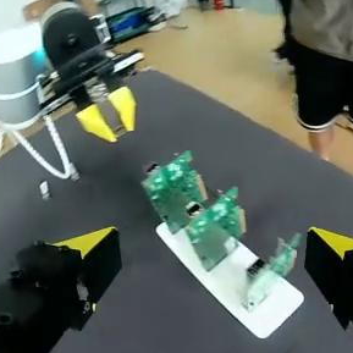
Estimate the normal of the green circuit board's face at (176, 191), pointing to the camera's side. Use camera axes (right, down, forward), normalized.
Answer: [0.56, 0.50, -0.66]
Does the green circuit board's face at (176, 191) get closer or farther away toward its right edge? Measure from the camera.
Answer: farther away
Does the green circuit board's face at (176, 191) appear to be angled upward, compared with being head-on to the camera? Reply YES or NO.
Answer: NO
